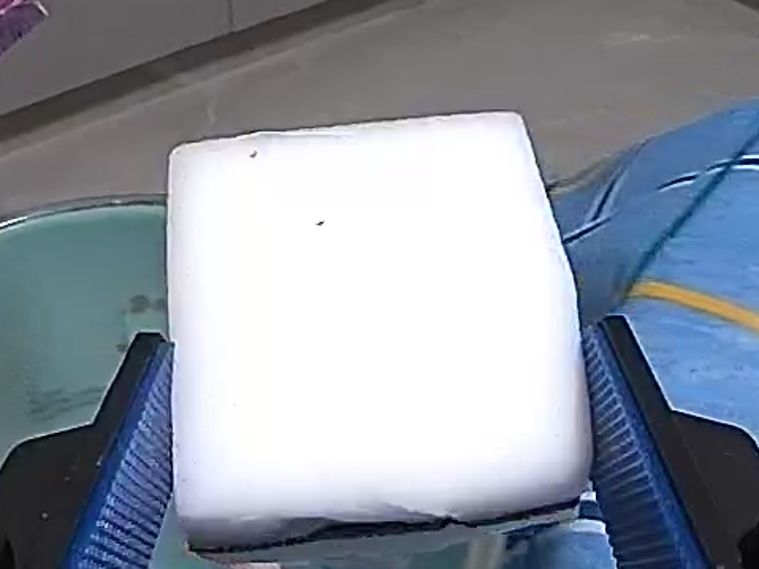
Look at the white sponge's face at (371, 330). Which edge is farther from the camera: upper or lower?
The upper edge

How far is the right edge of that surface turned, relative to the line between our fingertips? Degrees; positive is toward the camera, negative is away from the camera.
2

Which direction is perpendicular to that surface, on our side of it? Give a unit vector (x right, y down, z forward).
[-0.02, -0.50, -0.86]

